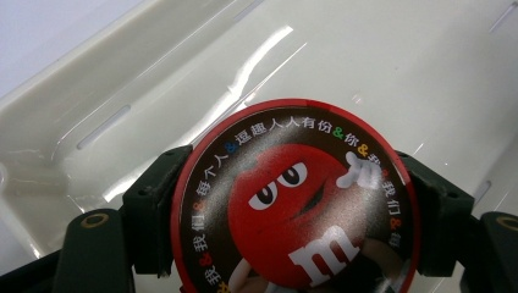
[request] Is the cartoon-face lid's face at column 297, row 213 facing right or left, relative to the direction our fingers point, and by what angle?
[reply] 1 deg right
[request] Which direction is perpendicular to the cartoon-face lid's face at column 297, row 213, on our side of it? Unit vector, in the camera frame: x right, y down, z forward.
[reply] [0.01, -0.13, -0.99]
